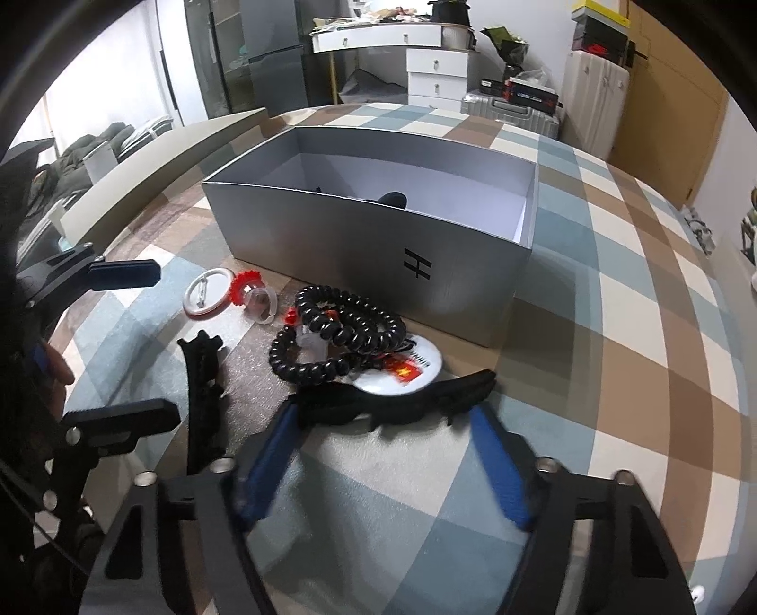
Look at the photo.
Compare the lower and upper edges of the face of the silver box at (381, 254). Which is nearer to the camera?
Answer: The upper edge.
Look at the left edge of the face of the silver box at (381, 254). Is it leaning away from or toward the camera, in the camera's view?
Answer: Away from the camera.
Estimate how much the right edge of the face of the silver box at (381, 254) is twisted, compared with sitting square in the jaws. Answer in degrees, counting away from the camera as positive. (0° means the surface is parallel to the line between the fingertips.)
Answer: -26
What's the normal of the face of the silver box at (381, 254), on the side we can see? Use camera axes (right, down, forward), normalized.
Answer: (-0.46, 0.71, -0.54)
